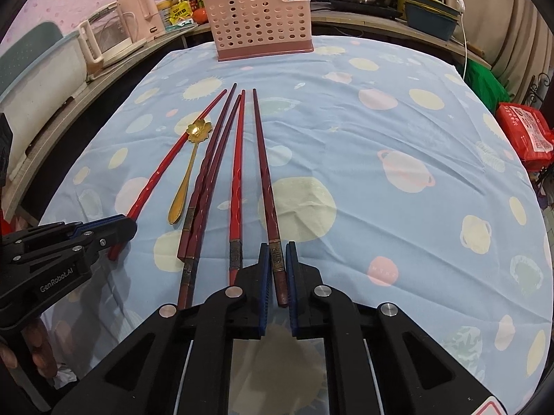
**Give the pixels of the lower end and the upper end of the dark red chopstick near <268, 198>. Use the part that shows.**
<284, 306> and <254, 89>

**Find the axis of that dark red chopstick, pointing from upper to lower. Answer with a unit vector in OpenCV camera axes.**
(0.14, 0.83, -0.55)

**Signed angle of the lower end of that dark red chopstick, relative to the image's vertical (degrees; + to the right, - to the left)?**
8

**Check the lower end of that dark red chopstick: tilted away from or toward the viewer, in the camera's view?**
toward

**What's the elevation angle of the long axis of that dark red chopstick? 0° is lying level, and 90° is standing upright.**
1 deg

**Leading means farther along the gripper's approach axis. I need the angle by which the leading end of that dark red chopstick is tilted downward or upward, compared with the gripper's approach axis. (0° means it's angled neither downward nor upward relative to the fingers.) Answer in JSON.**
{"direction": "up", "degrees": 39}

